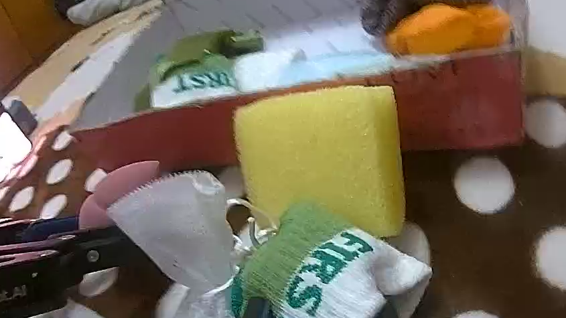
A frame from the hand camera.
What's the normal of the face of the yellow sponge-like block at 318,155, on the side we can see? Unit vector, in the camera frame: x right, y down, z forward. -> [-0.54, 0.03, -0.84]
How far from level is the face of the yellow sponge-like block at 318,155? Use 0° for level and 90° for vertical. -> 50°.
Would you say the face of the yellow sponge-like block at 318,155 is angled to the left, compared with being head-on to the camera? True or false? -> True.
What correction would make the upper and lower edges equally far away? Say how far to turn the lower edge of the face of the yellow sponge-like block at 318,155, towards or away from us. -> Turn it towards us by 1°.
